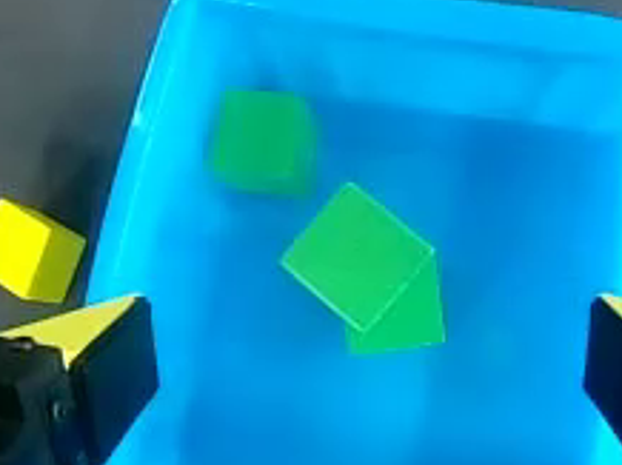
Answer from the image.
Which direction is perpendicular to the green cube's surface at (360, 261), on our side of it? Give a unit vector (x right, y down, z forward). [-0.17, -0.17, -0.97]
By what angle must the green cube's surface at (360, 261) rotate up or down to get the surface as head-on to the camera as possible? turn it down by 7 degrees
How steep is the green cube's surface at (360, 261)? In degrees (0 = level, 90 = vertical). 1 degree
